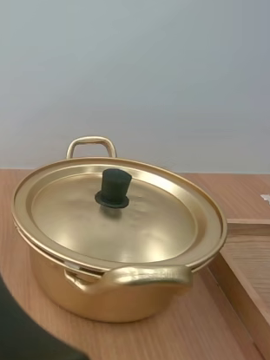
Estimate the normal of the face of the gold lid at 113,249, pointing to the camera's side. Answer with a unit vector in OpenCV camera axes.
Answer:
[0.14, -0.88, -0.46]
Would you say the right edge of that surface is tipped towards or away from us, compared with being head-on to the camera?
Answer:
Away from us
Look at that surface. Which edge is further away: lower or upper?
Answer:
The upper edge
